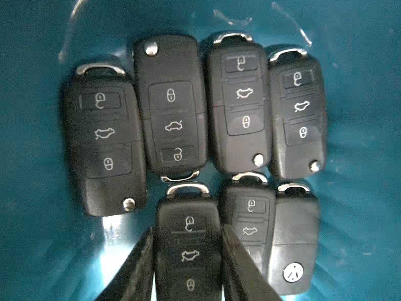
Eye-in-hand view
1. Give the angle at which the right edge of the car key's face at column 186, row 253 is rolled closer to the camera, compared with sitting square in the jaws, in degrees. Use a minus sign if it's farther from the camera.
-2
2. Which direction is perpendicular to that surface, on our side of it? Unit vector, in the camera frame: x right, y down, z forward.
[0.10, -0.05, -0.99]
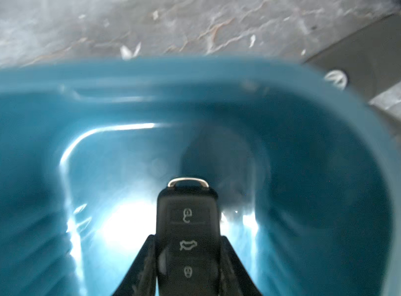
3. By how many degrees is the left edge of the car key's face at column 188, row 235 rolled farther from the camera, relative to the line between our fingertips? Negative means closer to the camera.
0
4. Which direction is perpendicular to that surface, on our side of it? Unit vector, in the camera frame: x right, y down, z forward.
[0.05, -0.31, -0.95]
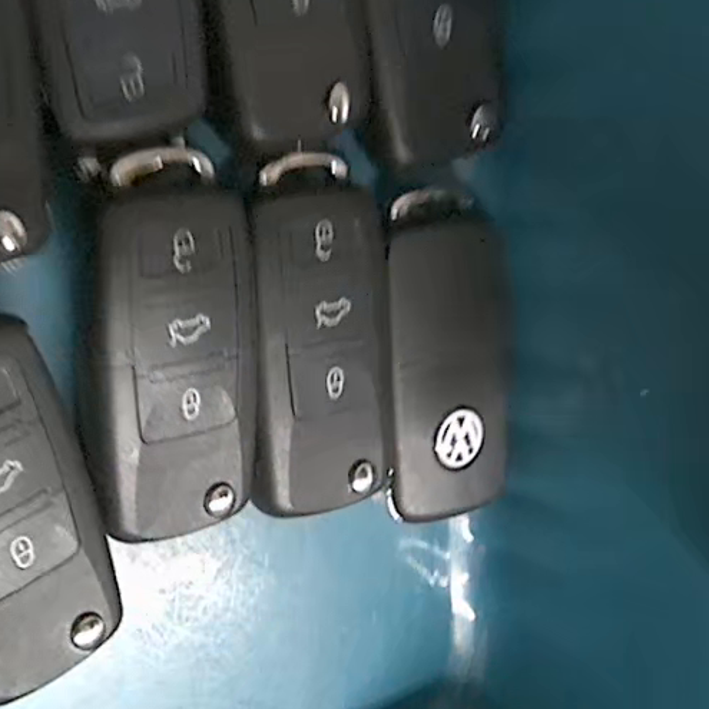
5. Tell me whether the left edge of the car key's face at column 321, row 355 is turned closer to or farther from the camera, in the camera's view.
Closer
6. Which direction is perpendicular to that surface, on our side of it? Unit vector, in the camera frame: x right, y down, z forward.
[0.55, 0.17, -0.81]
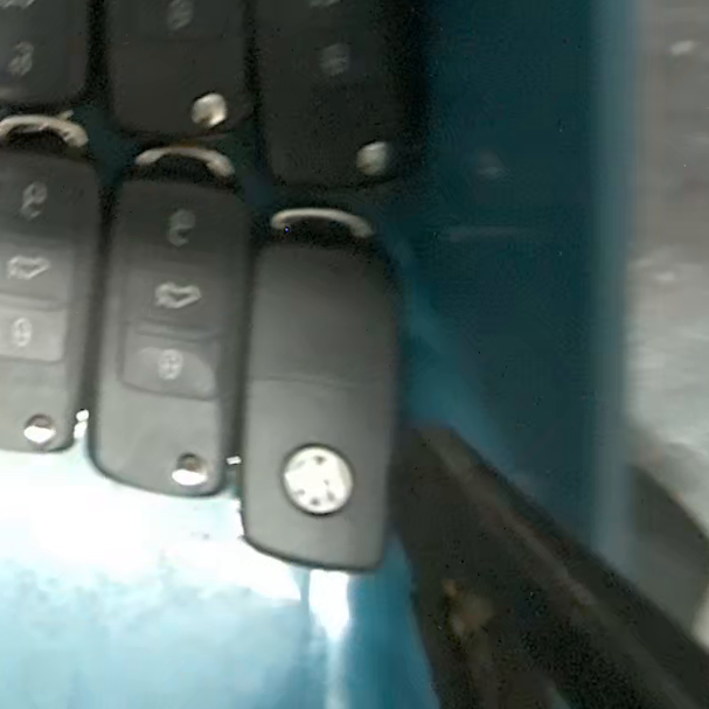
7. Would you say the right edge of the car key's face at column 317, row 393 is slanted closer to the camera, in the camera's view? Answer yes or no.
No
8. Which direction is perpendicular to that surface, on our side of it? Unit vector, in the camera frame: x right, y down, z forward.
[0.21, 0.25, -0.95]
